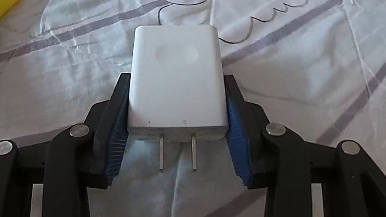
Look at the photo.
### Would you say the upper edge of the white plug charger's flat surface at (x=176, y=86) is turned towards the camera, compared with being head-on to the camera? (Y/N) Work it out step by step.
Normal (right, down, forward): [0.09, -0.29, -0.95]
Result: N

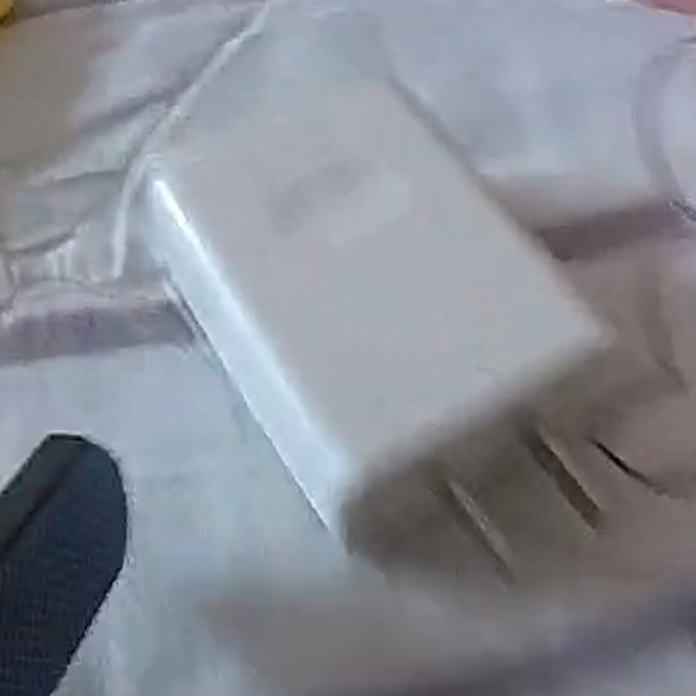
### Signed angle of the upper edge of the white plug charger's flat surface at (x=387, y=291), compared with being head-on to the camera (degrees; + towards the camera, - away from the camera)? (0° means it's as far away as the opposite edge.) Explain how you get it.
Normal (right, down, forward): [-0.04, -0.51, -0.86]
Result: -33

